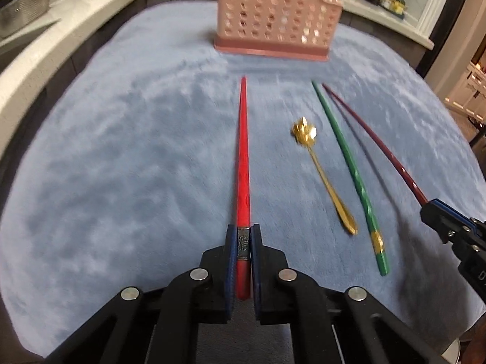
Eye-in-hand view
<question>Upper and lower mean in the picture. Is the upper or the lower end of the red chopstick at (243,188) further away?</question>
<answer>the upper end</answer>
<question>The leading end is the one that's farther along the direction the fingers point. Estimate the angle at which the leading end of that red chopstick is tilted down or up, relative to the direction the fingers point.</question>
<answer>up by 28°</answer>
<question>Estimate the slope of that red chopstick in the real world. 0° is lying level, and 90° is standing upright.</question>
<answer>14°</answer>
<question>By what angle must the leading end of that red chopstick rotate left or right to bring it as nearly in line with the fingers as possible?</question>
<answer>0°</answer>
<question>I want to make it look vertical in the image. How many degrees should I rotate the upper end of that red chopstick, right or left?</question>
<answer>0°</answer>
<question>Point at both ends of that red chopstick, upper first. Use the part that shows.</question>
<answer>(243,76) and (244,299)</answer>
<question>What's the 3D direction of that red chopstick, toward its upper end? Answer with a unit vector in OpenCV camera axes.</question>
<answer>[0.00, -0.72, 0.70]</answer>
